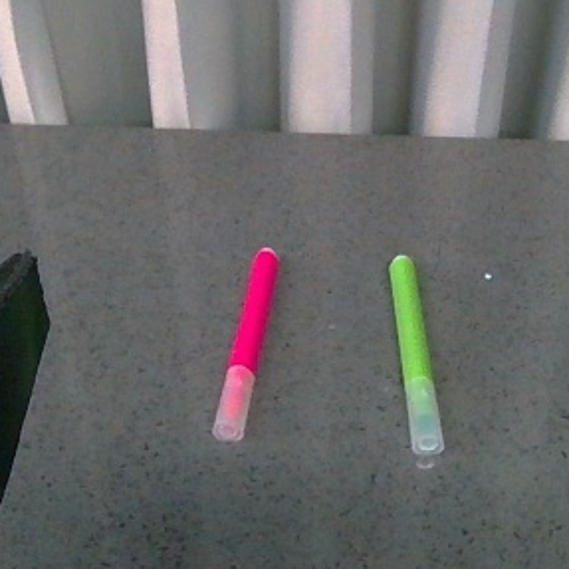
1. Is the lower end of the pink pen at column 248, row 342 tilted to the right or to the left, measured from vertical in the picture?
left
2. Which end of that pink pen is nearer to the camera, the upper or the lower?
lower
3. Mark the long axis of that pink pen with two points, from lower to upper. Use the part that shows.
column 225, row 442 and column 270, row 249
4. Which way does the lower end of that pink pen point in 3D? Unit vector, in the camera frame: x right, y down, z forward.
(-0.13, 0.68, -0.72)
